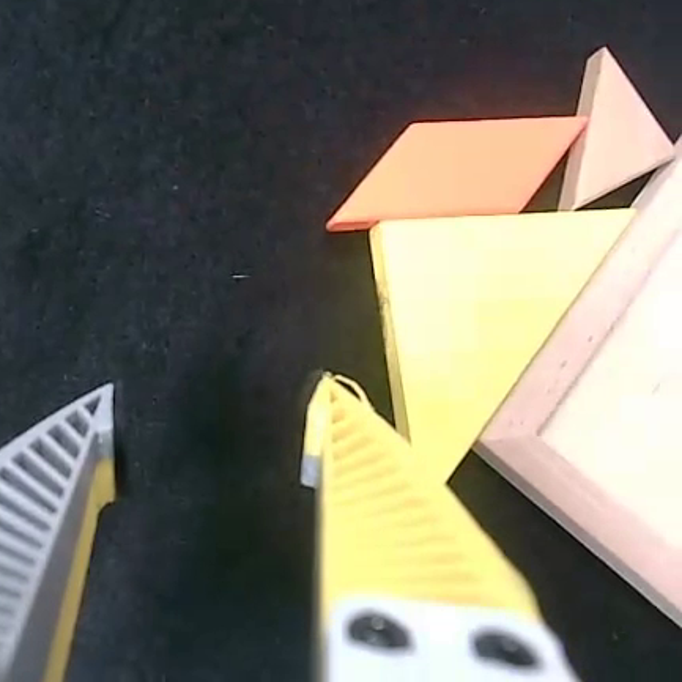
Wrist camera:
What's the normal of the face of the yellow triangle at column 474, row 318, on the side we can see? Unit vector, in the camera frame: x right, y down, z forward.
(0.31, -0.13, -0.94)
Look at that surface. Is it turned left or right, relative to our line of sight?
Right.
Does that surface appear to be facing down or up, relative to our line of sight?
Up.
